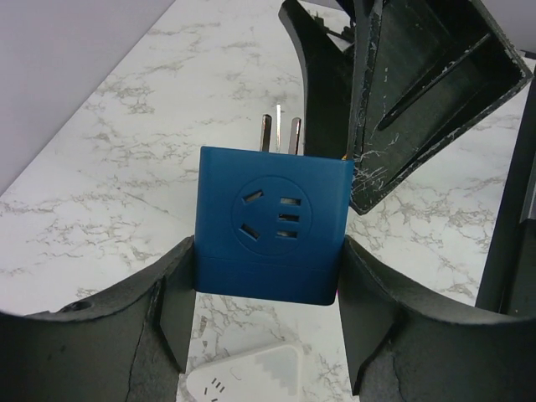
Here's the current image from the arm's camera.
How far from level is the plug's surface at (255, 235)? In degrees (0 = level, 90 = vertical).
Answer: 31 degrees
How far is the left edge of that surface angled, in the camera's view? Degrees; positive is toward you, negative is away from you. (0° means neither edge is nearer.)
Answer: -5
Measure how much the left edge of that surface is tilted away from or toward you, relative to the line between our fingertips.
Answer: 2 degrees away
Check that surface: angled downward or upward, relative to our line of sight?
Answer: down
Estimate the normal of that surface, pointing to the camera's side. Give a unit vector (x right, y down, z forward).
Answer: (-0.05, 0.10, -0.99)
